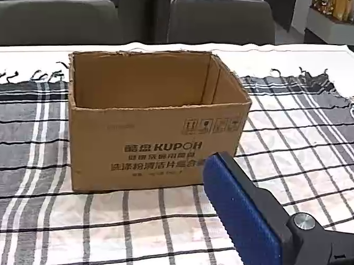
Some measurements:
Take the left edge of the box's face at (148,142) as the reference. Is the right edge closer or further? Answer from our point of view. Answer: further
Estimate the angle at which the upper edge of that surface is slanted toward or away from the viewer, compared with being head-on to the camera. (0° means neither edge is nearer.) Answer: 44 degrees toward
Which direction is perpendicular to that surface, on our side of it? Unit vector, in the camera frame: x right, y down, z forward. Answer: [0.24, 0.66, -0.71]
